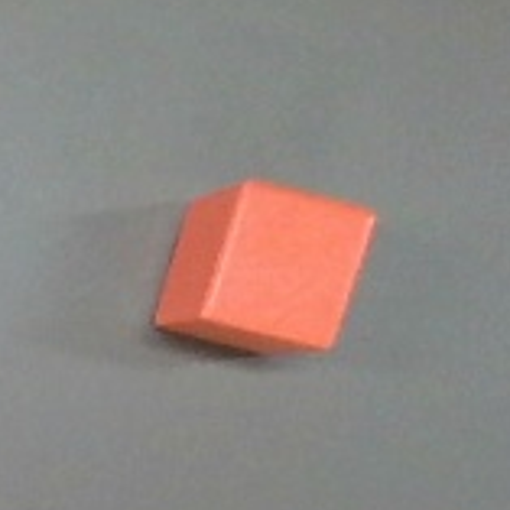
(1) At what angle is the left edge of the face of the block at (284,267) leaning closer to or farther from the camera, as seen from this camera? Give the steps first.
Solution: Normal (right, down, forward): [0.39, -0.02, -0.92]
Result: closer by 24°
